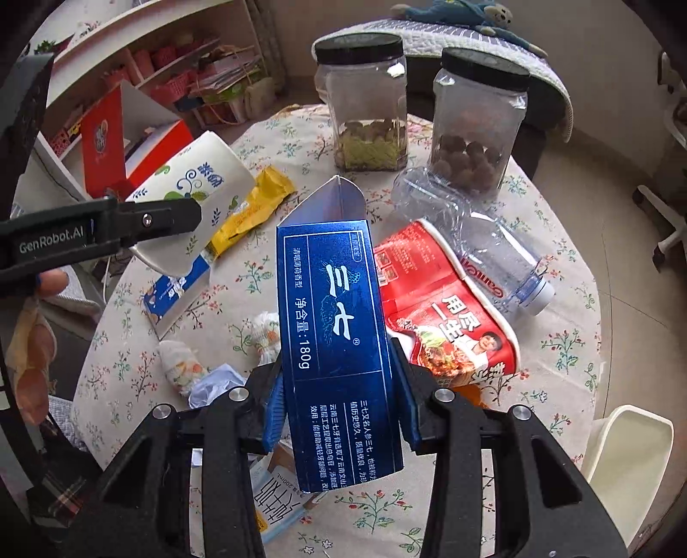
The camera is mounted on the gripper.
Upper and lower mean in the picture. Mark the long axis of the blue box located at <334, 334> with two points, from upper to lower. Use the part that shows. <312, 179> and <360, 487>
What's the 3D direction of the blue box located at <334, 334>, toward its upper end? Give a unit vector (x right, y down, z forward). [-0.16, -0.93, 0.32]
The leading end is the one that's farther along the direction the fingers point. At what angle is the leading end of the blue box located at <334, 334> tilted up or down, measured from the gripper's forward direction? up by 56°
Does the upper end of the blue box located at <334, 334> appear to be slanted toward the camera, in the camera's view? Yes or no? no
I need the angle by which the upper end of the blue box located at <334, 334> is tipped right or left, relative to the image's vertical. left by 9°
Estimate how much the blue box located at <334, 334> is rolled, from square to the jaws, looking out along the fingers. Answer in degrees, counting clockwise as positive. -11
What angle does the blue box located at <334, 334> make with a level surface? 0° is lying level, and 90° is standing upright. 10°
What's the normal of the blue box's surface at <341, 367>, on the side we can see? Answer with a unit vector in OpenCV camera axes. [0.07, -0.34, -0.94]
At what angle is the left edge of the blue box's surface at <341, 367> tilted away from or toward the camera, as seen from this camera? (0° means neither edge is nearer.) toward by 3°
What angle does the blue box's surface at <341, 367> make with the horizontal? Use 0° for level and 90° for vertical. 15°
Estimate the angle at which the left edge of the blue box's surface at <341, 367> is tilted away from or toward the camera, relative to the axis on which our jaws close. toward by 4°
